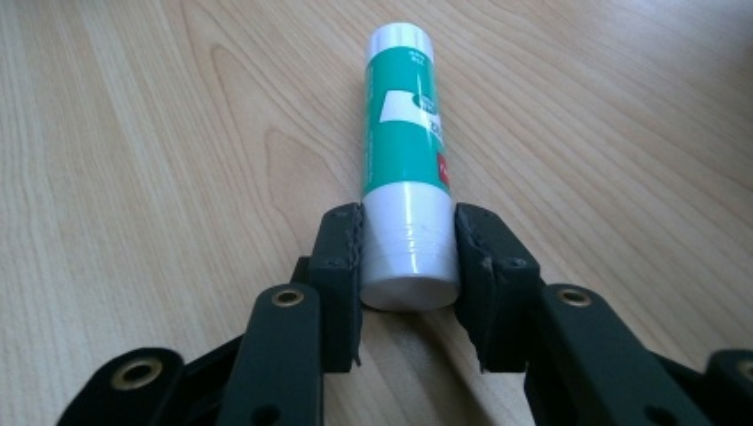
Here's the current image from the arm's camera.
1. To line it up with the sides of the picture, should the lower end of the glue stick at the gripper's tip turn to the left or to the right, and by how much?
turn it 4 degrees left
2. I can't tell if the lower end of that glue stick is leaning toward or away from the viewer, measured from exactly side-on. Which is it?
toward
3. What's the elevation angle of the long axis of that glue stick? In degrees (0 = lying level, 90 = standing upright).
0 degrees
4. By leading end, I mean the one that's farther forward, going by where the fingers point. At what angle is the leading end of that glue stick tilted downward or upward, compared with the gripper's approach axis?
41 degrees up
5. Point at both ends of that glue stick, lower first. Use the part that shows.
(416, 310) and (396, 23)
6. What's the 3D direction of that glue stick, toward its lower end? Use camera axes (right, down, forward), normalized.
(0.01, 0.85, -0.52)
